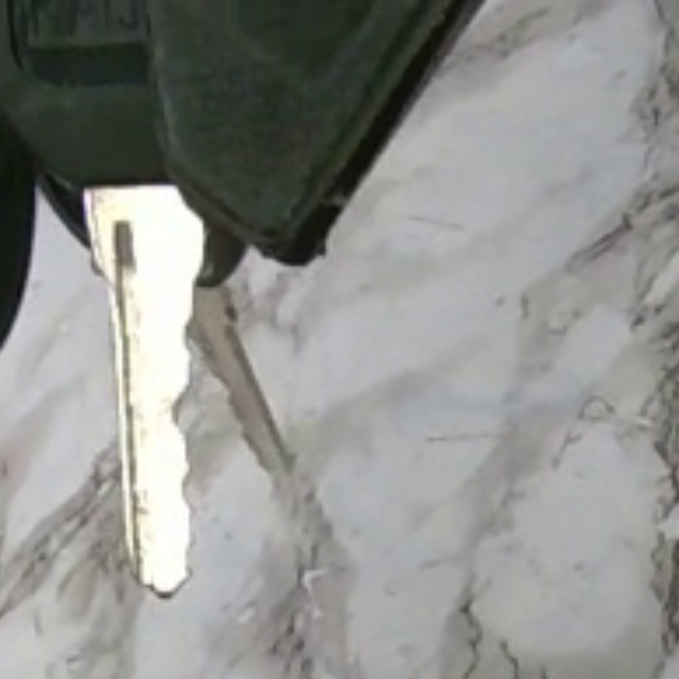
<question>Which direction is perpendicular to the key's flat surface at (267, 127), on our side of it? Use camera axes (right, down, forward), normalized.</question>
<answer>x=-0.01, y=-0.03, z=-1.00</answer>
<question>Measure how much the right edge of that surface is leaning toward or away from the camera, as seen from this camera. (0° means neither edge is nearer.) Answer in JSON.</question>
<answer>{"direction": "toward", "degrees": 4}</answer>
